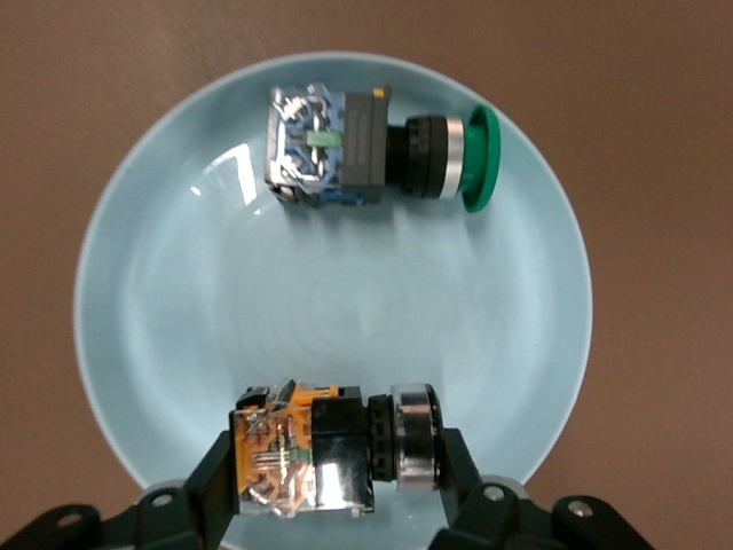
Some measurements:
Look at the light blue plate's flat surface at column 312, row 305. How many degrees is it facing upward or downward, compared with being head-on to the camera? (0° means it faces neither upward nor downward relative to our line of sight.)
4° downward
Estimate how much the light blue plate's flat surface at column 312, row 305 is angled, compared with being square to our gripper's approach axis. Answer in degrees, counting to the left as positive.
-7
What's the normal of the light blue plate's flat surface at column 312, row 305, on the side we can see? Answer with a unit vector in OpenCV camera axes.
[0.11, 0.00, -0.99]
